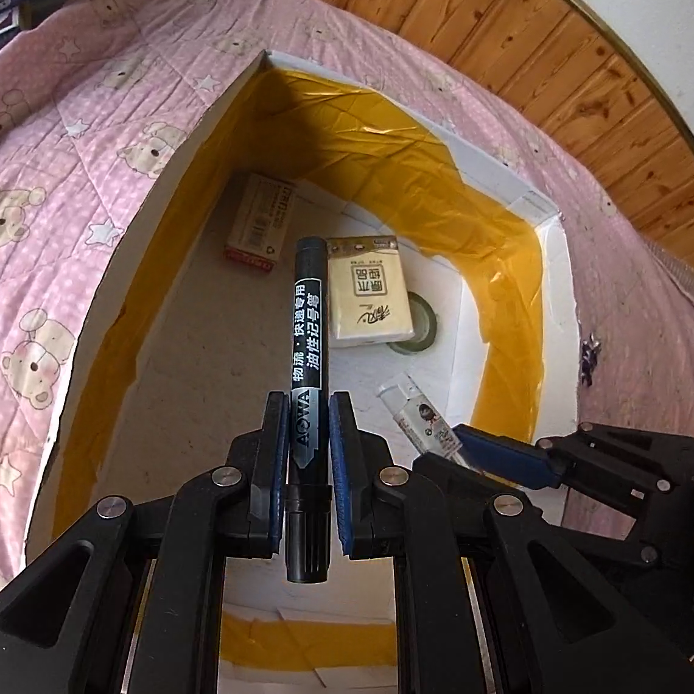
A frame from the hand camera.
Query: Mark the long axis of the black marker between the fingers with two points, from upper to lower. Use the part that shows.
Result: [311, 237] and [306, 582]
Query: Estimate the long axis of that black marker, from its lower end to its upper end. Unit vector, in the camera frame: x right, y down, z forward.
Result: [-0.03, -0.91, 0.42]
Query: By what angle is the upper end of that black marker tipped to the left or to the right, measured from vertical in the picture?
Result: 1° right.
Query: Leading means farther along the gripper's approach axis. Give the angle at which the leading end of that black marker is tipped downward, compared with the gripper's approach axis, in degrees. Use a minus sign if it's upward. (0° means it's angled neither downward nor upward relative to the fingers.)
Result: -44
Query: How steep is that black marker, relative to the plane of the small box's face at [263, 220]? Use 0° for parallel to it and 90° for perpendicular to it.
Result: 11°.
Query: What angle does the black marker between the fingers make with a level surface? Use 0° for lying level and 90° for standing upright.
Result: 11°.
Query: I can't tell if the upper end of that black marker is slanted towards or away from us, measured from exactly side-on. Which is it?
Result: Away.
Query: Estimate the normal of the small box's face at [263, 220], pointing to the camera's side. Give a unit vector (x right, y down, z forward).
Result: [0.39, -0.21, -0.89]
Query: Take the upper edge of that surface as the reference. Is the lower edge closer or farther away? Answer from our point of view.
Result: Closer.
